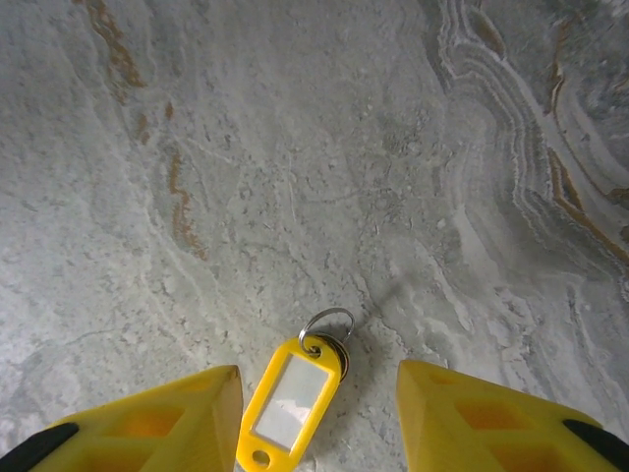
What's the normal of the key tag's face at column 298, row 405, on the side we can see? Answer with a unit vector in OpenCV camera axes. [-0.10, 0.06, -0.99]
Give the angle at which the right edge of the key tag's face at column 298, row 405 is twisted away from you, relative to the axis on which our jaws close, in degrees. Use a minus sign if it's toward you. -5
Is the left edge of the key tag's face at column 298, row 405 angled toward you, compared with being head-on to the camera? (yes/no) No.
